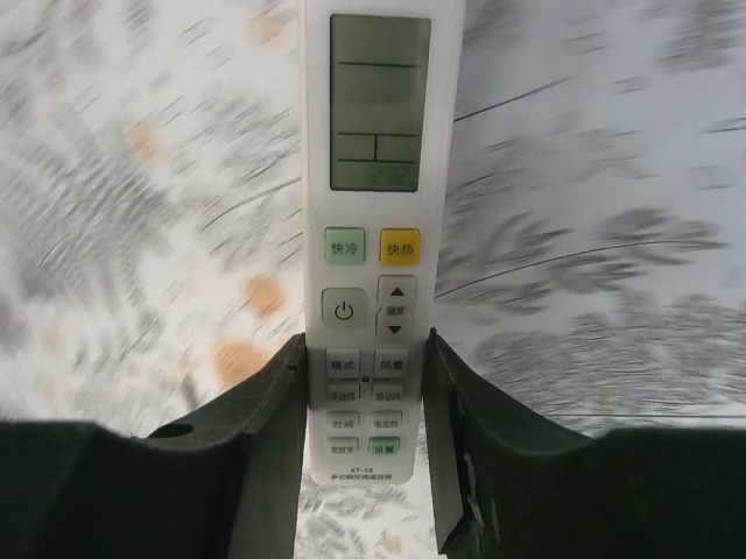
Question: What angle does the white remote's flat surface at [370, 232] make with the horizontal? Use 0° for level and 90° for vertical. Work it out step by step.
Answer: Normal (right, down, forward): (0.02, 0.43, -0.90)
Up: (-0.36, 0.46, -0.81)
Result: 22°

